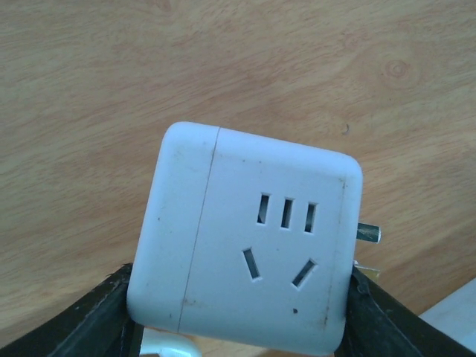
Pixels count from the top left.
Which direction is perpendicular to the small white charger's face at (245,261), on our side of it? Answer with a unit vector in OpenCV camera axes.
x=0.09, y=-0.13, z=-0.99
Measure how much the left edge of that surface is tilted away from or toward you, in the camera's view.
Toward by 6 deg.
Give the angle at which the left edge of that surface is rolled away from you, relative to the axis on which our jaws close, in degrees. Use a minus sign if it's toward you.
-5
